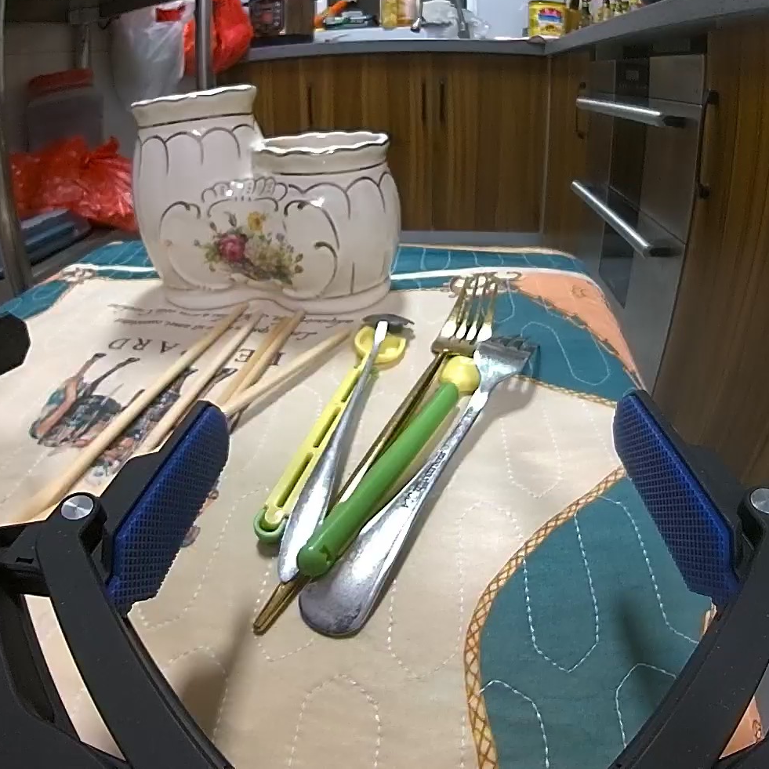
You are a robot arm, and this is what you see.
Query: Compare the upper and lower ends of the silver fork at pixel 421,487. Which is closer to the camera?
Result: lower
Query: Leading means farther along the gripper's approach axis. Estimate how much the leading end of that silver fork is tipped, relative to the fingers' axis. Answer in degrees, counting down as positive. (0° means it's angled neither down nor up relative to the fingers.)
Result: -6
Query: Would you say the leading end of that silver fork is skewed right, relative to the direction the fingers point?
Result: yep
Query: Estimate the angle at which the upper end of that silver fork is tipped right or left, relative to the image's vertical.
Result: right by 33°
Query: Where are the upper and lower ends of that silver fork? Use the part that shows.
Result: 514,333 and 319,632
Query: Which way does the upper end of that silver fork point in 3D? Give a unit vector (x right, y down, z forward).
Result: (0.47, -0.52, 0.71)
